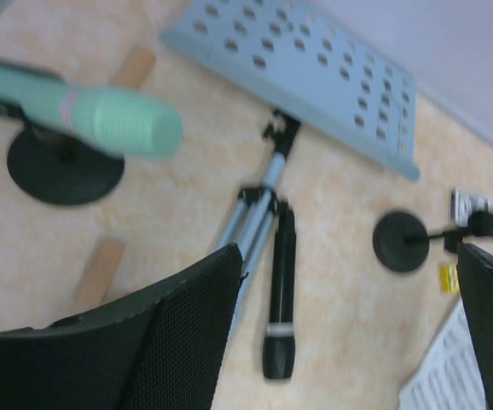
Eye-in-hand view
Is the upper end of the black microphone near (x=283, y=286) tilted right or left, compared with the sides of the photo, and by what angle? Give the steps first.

Ends: upper (x=287, y=202); lower (x=278, y=379)
Result: Right by 3°.

